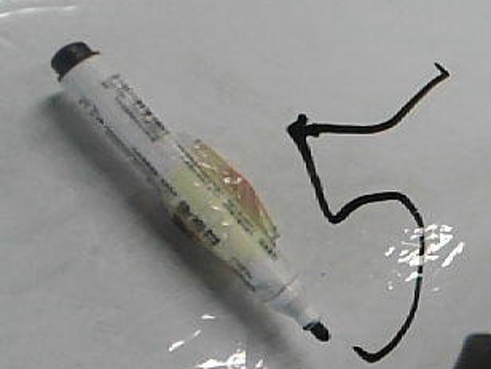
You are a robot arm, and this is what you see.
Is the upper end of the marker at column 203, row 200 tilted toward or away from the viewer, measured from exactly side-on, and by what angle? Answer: 1° toward the viewer.
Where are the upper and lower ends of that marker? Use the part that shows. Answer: column 63, row 46 and column 328, row 339
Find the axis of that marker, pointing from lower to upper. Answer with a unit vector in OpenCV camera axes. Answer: x=-0.64, y=-0.77, z=-0.03
